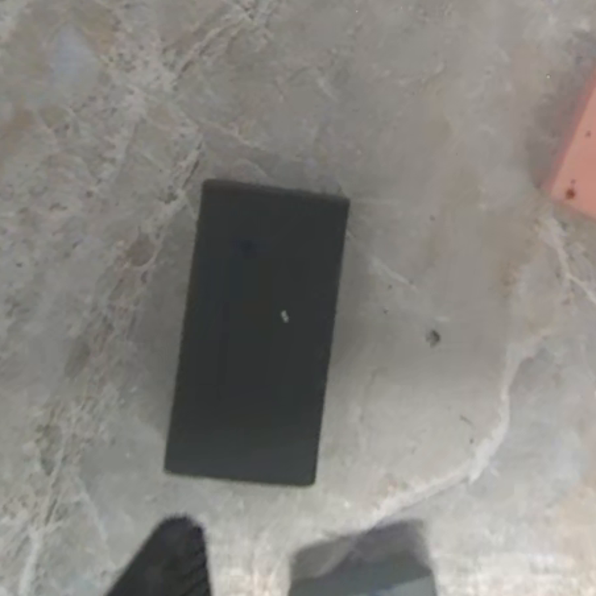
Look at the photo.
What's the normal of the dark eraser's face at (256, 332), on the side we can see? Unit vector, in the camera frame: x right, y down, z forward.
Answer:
(-0.03, 0.20, -0.98)
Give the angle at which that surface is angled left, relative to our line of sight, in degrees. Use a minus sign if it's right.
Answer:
4
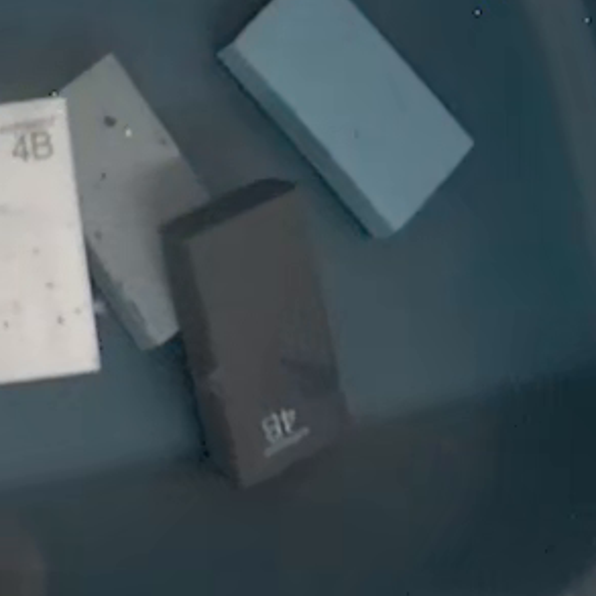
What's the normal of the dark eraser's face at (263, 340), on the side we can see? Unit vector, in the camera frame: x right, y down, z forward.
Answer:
(0.60, 0.21, -0.77)
